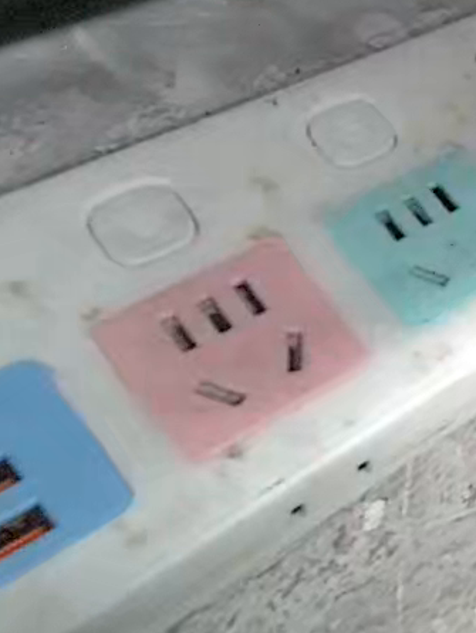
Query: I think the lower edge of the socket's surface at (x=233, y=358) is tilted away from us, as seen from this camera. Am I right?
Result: no
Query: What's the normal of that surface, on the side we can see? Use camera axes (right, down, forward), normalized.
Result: [-0.12, -0.48, -0.87]
